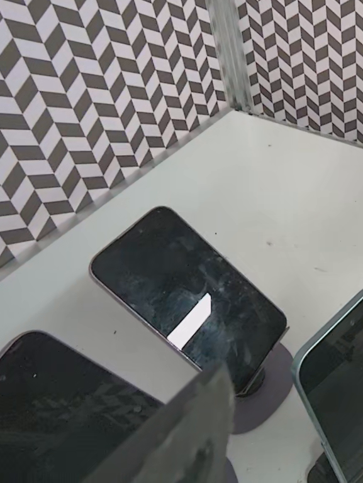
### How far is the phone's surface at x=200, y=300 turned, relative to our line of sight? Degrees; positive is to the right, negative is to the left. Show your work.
Normal (right, down, forward): [0.19, -0.22, -0.96]
Result: 13

